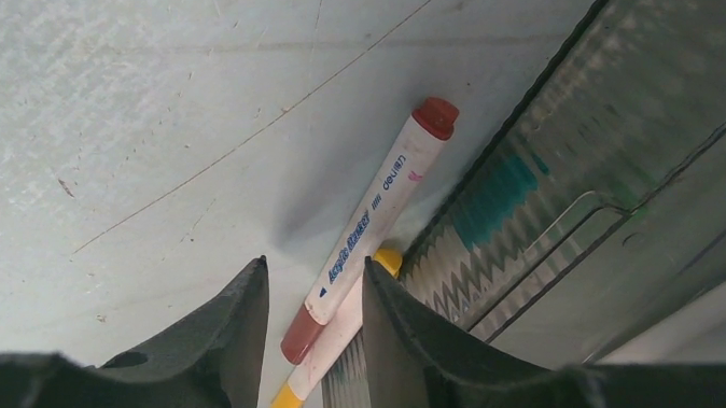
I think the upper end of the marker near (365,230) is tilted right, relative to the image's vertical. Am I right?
Yep.

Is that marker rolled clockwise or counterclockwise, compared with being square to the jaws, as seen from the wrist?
Clockwise.

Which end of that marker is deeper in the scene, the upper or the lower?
Lower.

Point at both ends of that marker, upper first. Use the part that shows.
(445,101) and (286,358)

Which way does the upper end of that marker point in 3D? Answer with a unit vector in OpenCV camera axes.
(0.42, -0.73, -0.54)

